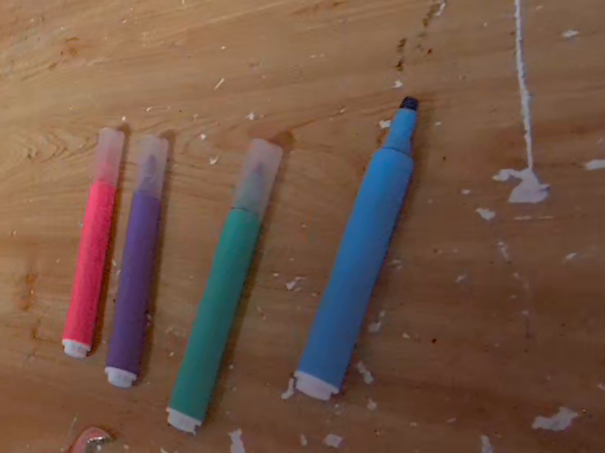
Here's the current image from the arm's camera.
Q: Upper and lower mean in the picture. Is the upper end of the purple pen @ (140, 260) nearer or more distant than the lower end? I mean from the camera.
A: more distant
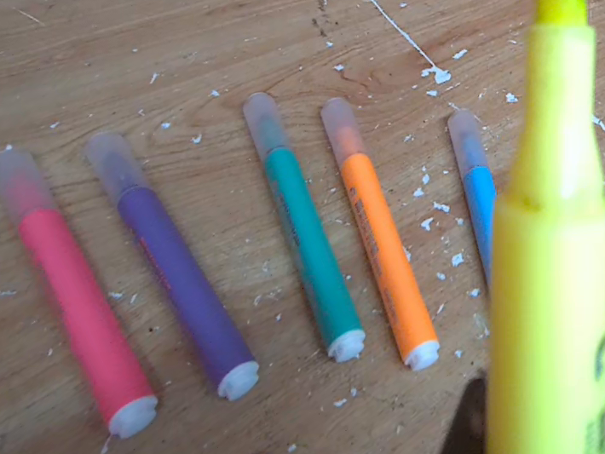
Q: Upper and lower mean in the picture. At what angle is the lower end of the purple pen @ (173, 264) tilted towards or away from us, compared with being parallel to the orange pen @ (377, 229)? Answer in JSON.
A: {"direction": "towards", "degrees": 2}
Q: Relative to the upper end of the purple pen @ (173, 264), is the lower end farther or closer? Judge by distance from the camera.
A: closer
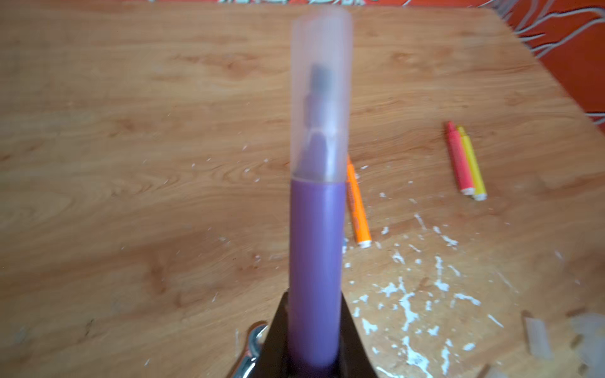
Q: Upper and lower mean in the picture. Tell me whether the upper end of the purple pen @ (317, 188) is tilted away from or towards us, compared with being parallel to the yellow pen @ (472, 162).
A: towards
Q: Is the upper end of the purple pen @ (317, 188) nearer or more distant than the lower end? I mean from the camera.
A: nearer
